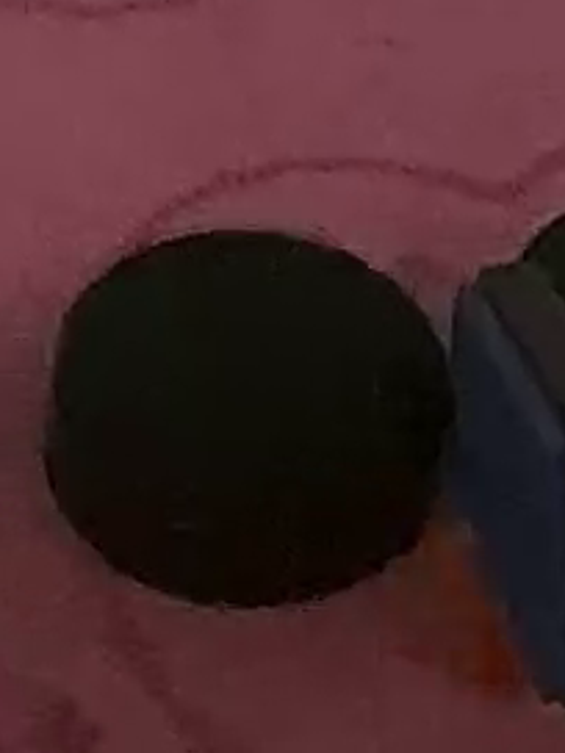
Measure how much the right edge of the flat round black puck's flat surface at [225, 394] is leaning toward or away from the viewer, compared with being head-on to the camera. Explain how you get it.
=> Normal (right, down, forward): x=0.06, y=-0.57, z=-0.82
Result: away from the viewer by 3°
